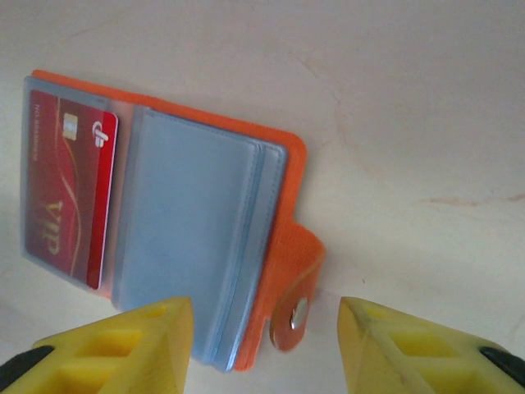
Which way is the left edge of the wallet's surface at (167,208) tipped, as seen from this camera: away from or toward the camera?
away
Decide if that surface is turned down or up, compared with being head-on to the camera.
down
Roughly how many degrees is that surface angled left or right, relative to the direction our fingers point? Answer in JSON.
{"direction": "left", "degrees": 19}
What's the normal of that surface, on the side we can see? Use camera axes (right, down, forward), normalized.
x=-0.32, y=0.17, z=-0.93
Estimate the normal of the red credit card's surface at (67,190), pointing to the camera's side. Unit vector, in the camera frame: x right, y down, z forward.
x=-0.37, y=0.19, z=-0.91
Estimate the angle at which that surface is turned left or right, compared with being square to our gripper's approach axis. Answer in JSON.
{"direction": "left", "degrees": 22}
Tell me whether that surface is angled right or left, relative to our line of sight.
left
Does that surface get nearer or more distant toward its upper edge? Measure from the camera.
nearer
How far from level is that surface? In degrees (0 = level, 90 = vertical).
2 deg
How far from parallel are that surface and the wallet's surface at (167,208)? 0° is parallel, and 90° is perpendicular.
3 deg
